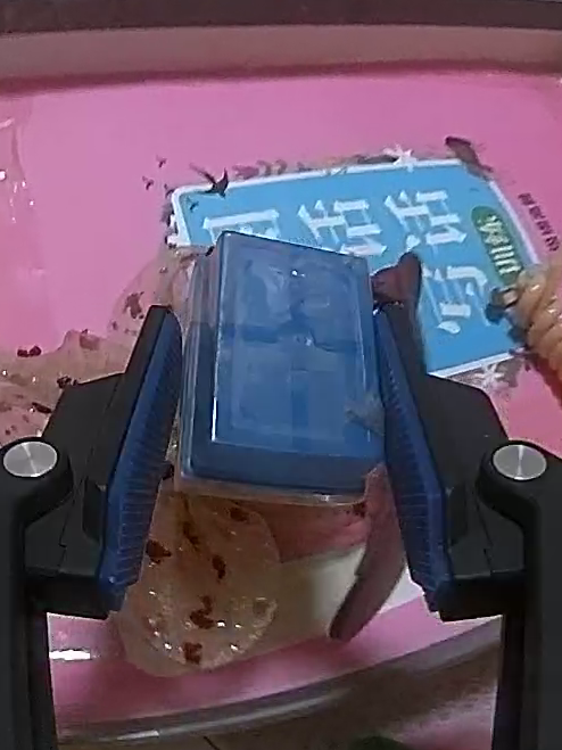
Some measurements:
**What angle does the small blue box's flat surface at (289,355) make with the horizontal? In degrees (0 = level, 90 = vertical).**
2°

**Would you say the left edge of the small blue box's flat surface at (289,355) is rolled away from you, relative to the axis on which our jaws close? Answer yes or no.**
no

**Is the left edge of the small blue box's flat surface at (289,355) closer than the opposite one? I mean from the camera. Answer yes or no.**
yes

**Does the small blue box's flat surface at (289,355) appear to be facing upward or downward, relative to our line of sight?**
up

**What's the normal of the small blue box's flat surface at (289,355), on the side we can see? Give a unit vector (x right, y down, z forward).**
[0.24, -0.38, -0.89]

